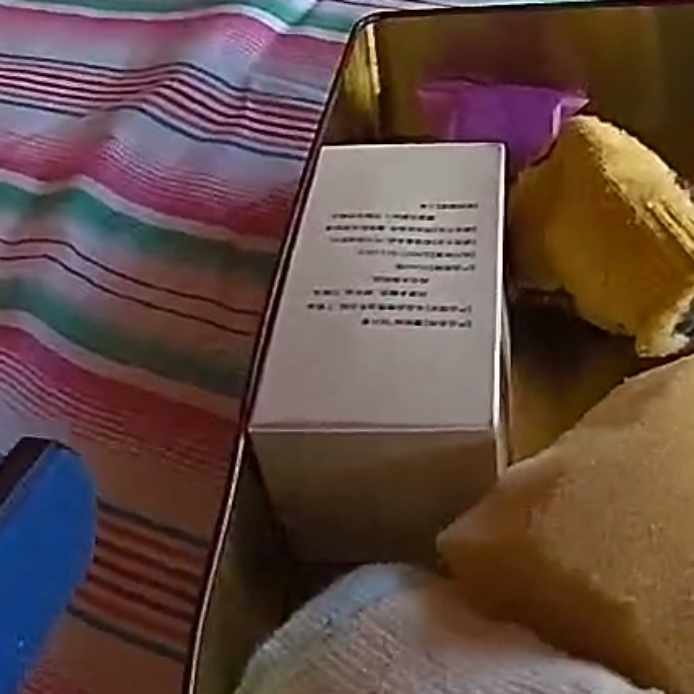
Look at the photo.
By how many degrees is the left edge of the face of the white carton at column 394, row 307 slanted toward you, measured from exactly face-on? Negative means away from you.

-8

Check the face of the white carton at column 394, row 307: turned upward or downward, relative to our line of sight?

up

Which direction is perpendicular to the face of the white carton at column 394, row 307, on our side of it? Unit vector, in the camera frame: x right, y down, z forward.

(-0.13, -0.68, -0.73)

